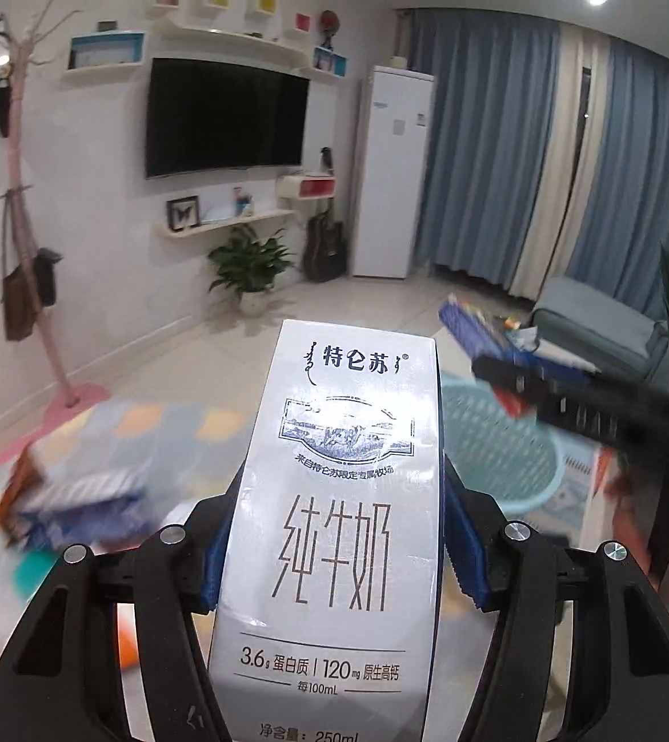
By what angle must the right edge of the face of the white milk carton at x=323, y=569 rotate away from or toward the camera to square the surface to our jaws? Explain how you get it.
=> Normal (right, down, forward): [0.02, -0.65, -0.76]
Line between the fingertips: [1.00, 0.01, -0.03]
Result: Turn it toward the camera by 2°
